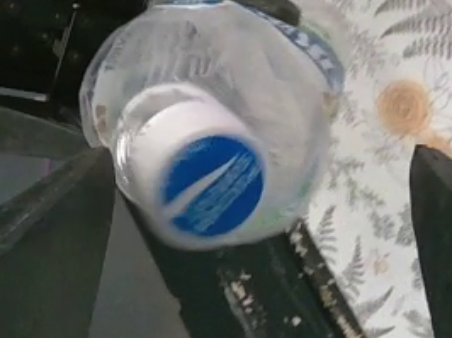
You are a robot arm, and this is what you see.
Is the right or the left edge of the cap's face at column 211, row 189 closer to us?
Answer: left
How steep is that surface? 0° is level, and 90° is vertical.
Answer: 52°
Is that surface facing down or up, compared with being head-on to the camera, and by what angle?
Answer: down by 30°
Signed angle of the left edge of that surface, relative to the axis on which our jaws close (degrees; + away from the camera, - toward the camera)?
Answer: -18
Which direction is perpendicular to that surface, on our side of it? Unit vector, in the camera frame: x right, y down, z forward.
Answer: x=0.25, y=0.46, z=-0.85
